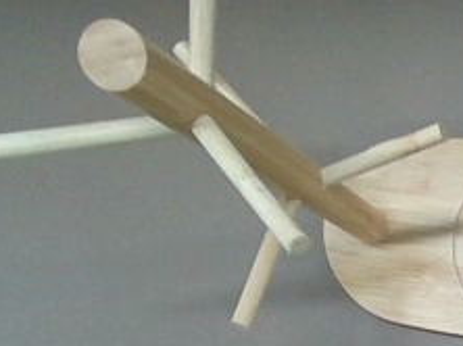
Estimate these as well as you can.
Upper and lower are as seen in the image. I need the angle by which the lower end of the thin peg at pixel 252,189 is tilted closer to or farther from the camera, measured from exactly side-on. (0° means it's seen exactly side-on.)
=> closer by 44 deg
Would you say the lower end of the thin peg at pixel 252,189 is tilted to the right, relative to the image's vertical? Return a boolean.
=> true
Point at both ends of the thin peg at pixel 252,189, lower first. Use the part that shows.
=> 302,252 and 197,119
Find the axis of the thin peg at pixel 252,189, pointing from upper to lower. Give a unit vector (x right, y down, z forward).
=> (0.42, 0.57, -0.71)
